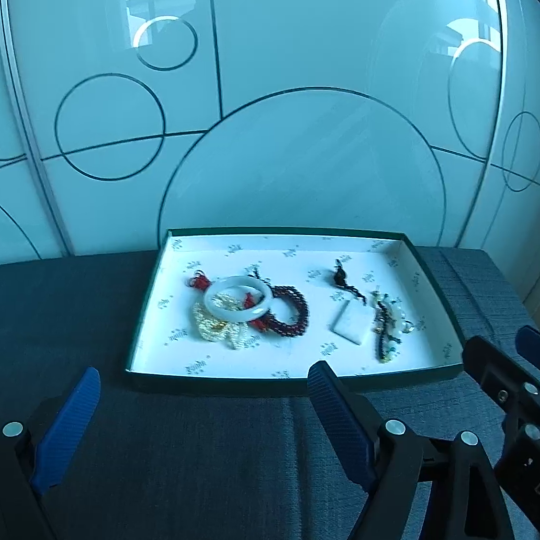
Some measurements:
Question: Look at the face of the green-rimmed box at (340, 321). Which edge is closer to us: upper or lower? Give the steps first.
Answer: Normal (right, down, forward): [0.08, -0.73, -0.68]
Result: Lower.

